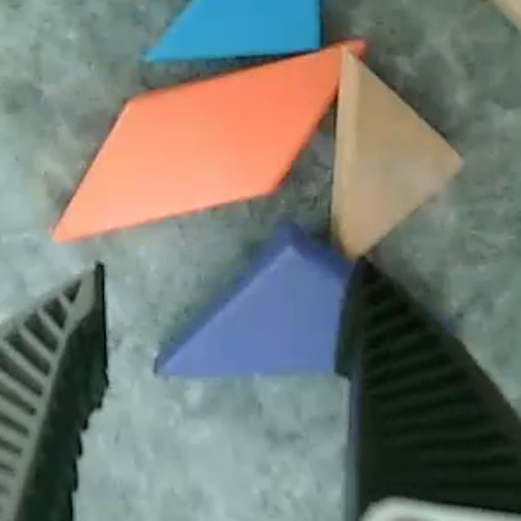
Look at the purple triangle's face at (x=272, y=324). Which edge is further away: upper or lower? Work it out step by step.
Normal (right, down, forward): [-0.04, 0.51, -0.86]
Result: the lower edge
